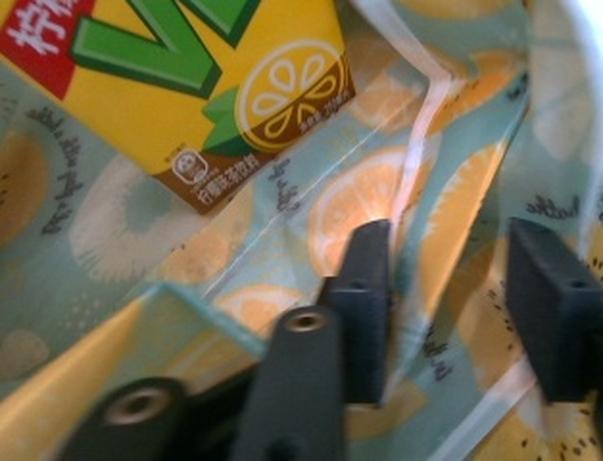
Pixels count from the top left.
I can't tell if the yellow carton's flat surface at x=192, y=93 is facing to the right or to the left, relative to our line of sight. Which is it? Right
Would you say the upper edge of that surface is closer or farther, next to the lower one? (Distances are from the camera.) Closer
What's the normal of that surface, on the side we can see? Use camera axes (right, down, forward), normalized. [0.54, 0.65, -0.54]
